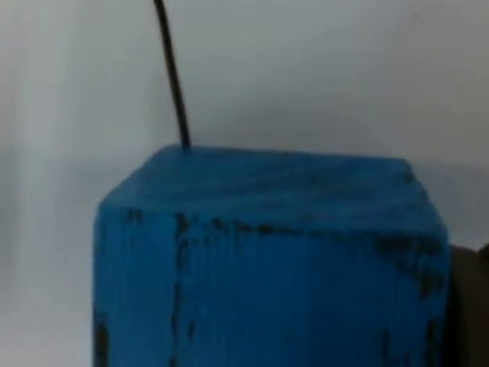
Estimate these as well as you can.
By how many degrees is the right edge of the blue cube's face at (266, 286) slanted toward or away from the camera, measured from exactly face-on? Toward by 6°
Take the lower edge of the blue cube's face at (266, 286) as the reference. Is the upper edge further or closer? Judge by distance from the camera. Closer
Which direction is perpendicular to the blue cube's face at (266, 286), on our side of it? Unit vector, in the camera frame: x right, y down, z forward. [-0.13, 0.19, -0.97]
